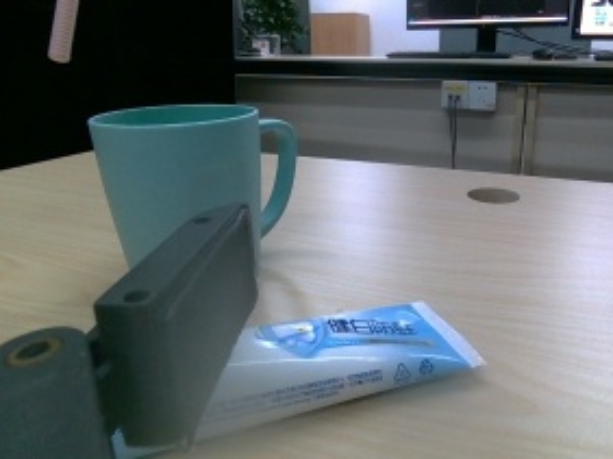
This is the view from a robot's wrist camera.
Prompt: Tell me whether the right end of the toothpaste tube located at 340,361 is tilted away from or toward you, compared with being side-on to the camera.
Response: Away.

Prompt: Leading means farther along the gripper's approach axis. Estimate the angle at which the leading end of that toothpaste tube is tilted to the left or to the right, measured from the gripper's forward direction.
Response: Right by 61 deg.

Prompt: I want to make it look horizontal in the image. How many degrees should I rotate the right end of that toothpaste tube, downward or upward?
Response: Turn it down by 13 deg.

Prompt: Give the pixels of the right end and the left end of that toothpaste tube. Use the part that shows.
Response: 474,329 and 192,395

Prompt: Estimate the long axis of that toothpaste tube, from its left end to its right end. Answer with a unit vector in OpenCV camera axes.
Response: [0.94, -0.08, 0.32]

